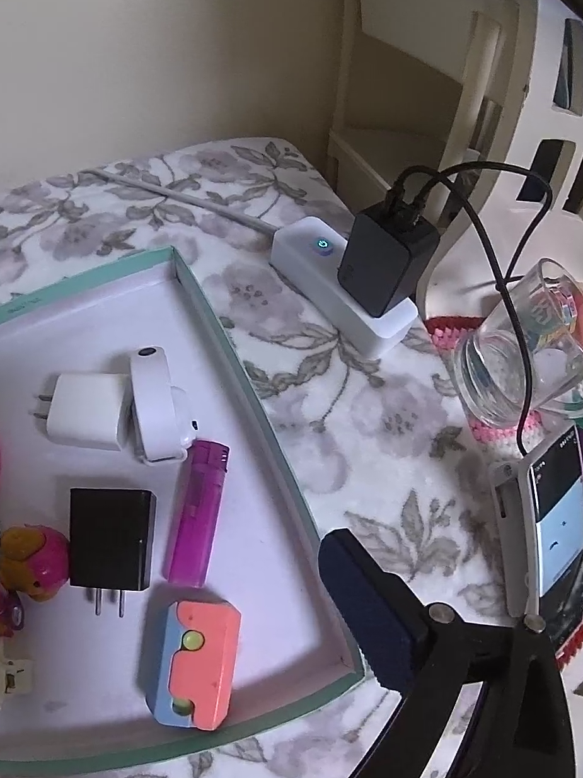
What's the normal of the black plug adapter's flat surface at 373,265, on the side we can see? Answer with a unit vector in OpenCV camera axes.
[-0.74, 0.54, -0.40]
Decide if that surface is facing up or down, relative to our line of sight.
down
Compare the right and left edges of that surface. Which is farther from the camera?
left
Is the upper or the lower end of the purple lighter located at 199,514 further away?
upper
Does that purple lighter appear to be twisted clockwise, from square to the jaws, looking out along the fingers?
yep
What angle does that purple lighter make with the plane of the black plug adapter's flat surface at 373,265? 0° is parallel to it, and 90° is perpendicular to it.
44°
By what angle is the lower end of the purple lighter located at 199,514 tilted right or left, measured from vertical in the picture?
left by 10°
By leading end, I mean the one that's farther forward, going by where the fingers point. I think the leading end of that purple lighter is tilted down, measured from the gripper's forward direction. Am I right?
nope
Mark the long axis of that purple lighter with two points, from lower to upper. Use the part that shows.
186,585 and 211,441
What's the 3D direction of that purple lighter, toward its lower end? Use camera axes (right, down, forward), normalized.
[-0.05, 0.88, -0.46]
